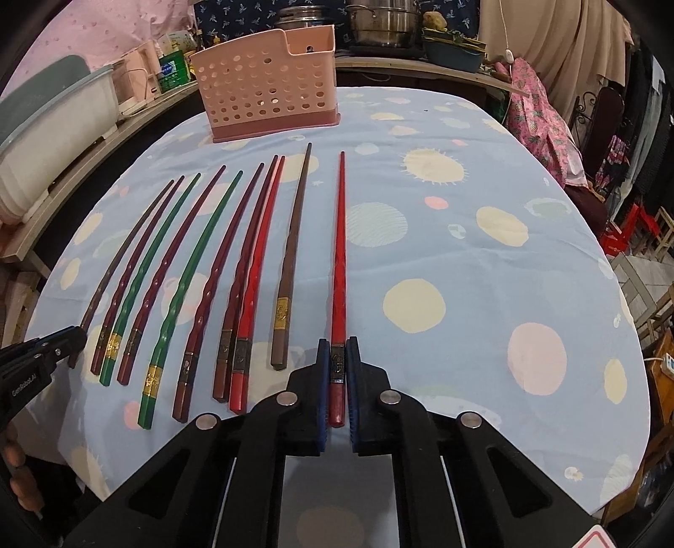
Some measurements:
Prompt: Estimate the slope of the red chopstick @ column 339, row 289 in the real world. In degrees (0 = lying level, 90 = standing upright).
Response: 0°.

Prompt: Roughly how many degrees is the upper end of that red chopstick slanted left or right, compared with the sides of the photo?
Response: Right by 1°.

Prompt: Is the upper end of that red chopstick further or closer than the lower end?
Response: Further.

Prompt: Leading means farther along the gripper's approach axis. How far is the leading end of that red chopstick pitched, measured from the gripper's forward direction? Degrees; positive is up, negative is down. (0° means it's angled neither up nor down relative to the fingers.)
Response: 40

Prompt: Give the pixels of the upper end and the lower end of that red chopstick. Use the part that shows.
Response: column 342, row 151 and column 336, row 427

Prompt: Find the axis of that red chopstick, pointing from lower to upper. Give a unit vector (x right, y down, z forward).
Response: x=0.02, y=-0.80, z=0.60

